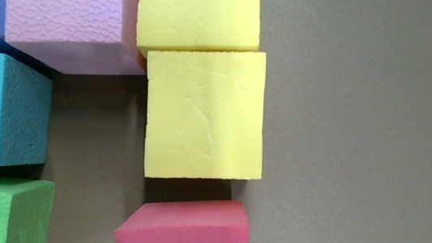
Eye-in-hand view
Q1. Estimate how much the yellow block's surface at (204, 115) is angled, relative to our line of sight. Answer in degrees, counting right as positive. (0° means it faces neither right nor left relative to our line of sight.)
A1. -2

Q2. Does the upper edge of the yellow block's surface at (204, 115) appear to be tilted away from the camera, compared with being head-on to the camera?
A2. yes

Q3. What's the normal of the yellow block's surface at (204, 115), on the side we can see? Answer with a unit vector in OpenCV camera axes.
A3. x=0.01, y=-0.13, z=-0.99

